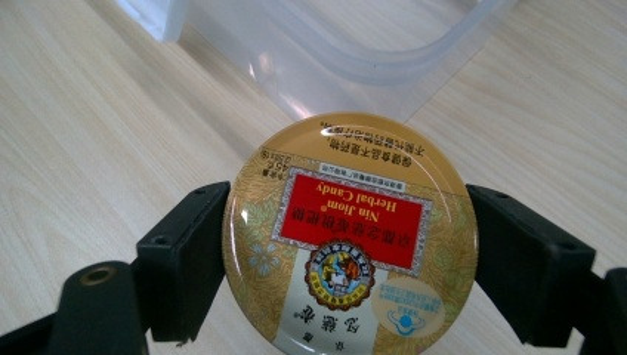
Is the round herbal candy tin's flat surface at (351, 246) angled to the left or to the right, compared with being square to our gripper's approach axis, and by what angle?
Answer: 0 degrees
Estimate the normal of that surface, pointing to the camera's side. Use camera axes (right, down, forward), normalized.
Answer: (0.00, -0.21, -0.98)
